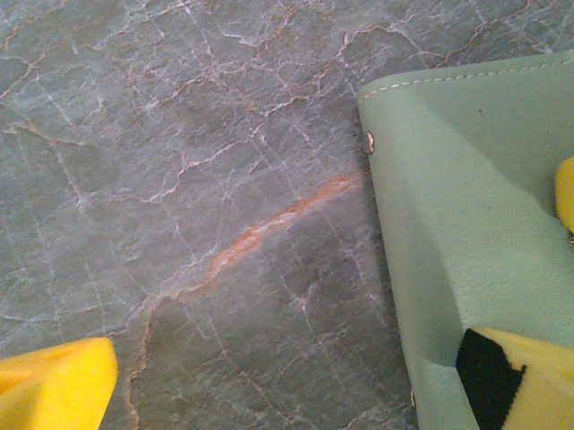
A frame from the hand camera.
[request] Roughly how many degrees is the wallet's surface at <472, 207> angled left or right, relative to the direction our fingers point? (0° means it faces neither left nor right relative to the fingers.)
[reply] Left by 1°.
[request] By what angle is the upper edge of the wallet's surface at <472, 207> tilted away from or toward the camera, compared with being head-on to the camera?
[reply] Away from the camera by 9°.
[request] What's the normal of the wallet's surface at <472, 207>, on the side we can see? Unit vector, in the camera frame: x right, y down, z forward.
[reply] [-0.02, -0.12, -0.99]
